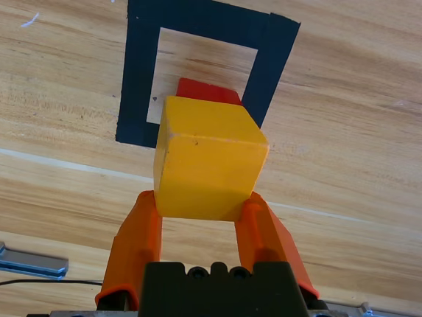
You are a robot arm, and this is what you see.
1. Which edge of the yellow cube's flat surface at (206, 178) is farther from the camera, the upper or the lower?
lower
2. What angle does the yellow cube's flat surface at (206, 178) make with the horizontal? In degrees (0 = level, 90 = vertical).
6°
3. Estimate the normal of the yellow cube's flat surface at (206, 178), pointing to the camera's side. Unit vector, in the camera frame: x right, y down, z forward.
(0.12, 0.55, -0.83)
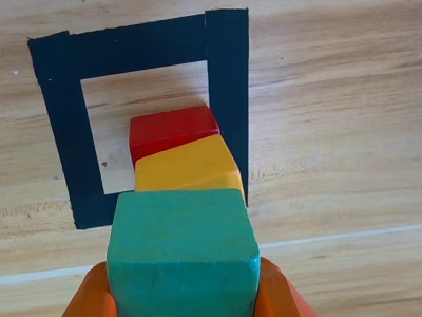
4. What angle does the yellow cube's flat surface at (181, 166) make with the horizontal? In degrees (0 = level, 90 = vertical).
84°
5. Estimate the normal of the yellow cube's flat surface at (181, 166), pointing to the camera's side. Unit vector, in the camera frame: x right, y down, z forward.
(-0.19, -0.86, -0.47)
